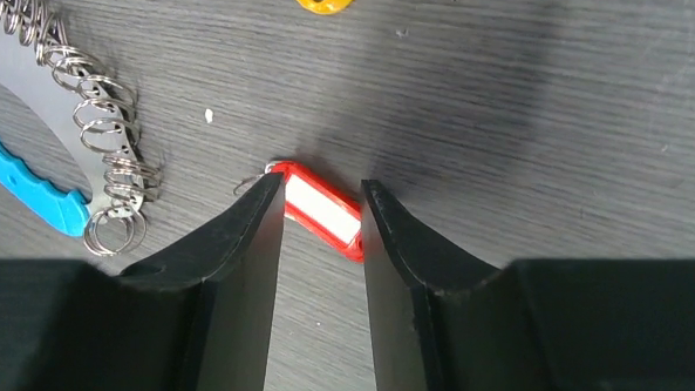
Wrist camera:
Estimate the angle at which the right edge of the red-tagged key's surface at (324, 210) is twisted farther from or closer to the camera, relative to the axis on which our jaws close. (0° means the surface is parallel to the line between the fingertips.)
Closer to the camera by 23 deg.
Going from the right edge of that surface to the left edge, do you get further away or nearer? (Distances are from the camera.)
Further away.
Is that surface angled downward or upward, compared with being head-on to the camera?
Downward.
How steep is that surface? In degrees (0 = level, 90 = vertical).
6 deg.
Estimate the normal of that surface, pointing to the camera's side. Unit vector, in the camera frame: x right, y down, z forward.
[-0.36, 0.43, -0.83]
